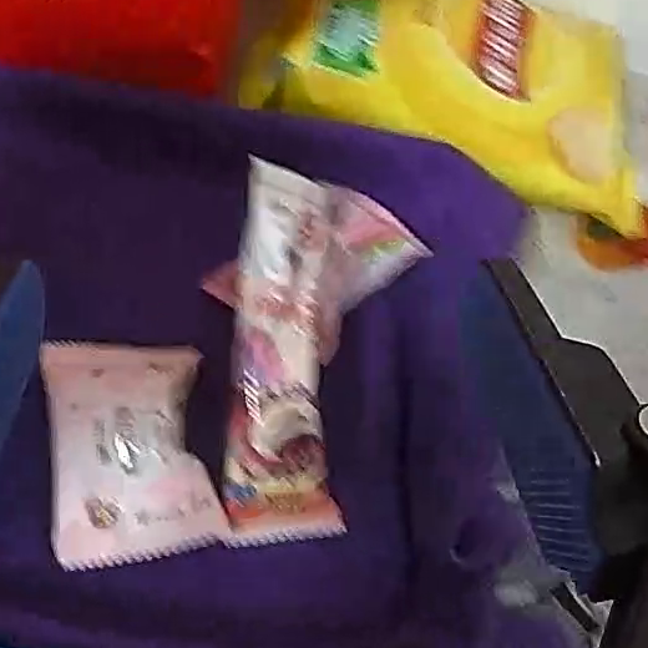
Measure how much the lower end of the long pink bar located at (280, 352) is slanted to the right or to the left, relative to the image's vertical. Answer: 3° left.
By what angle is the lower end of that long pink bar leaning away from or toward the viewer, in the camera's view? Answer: 5° toward.
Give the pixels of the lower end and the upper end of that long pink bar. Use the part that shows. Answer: (268, 543) and (289, 159)
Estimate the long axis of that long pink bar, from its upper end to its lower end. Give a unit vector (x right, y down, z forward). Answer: x=-0.03, y=0.99, z=-0.12
